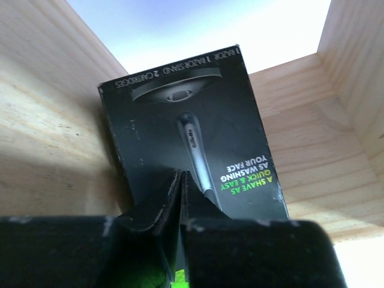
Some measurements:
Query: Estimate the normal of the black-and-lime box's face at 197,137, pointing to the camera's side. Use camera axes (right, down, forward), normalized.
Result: [0.00, 0.04, -1.00]
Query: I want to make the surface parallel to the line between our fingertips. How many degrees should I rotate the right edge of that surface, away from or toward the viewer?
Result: turn it toward the viewer by 1°
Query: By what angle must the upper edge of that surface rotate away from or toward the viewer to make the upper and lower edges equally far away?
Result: turn it away from the viewer by 1°
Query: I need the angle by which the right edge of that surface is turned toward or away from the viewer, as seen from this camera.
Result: away from the viewer by 1°
